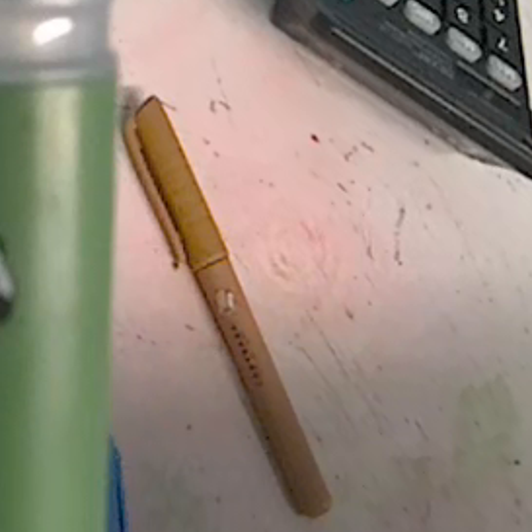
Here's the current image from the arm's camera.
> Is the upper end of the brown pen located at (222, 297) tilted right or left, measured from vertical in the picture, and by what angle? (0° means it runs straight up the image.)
left by 24 degrees
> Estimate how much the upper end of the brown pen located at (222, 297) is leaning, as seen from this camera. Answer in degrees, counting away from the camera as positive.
3
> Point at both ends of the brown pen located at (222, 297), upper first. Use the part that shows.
(131, 95) and (320, 517)
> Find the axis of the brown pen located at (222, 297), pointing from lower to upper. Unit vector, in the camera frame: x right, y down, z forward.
(-0.43, -0.90, 0.06)
